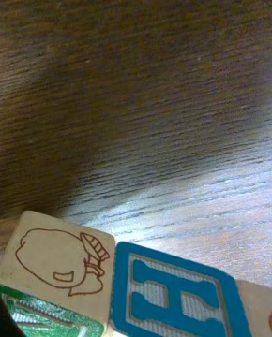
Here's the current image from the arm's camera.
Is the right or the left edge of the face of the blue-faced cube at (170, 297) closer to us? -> The left edge
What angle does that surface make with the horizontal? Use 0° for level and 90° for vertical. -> 86°
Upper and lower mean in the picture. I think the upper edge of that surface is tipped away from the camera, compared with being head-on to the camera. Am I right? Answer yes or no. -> Yes
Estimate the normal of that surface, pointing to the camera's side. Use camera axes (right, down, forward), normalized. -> [0.33, -0.75, -0.57]
